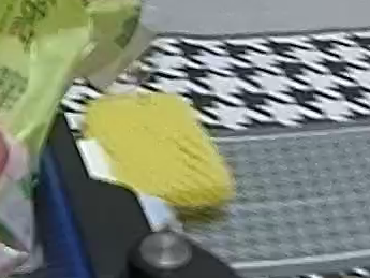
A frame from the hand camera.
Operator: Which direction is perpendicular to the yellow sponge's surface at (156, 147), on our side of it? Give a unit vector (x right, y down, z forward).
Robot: (-0.02, -0.82, -0.57)
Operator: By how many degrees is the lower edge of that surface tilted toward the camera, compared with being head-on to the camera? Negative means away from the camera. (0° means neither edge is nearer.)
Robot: 55
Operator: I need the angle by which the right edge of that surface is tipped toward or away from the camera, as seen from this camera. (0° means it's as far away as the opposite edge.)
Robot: 3 deg toward
